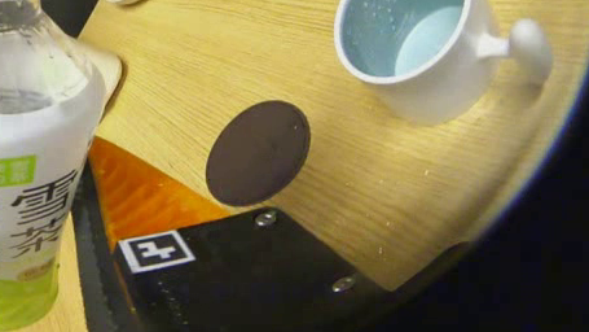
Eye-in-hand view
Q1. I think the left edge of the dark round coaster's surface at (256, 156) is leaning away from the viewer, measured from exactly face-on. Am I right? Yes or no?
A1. Yes.

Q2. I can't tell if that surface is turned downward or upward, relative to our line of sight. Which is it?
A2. Up.

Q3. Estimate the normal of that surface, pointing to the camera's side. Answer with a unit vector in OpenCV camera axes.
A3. x=-0.44, y=-0.25, z=-0.87

